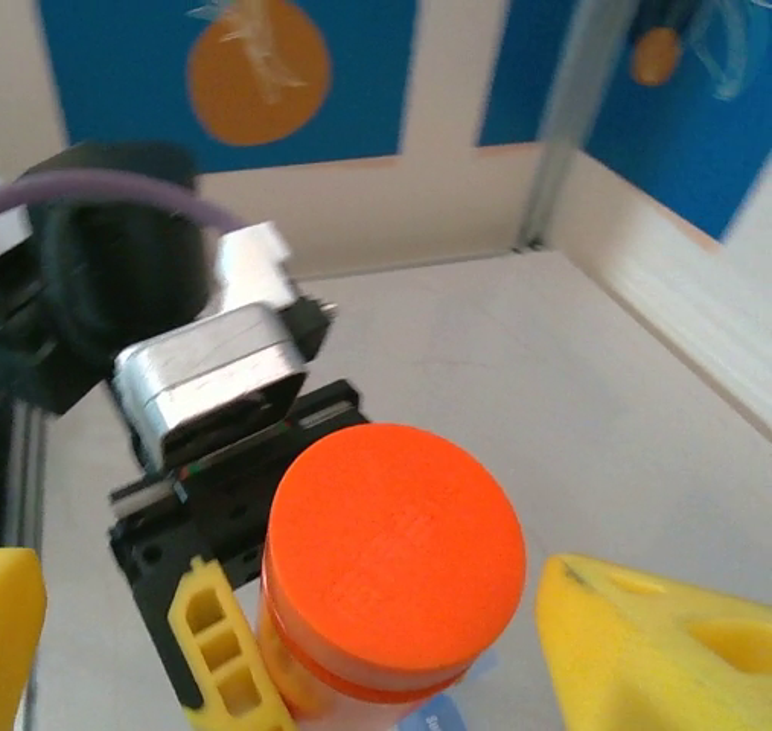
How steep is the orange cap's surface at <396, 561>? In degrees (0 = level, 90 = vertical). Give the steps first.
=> Normal (right, down, forward): x=0.22, y=-0.54, z=-0.81
Up: x=0.13, y=-0.74, z=-0.66
Result: 15 degrees.
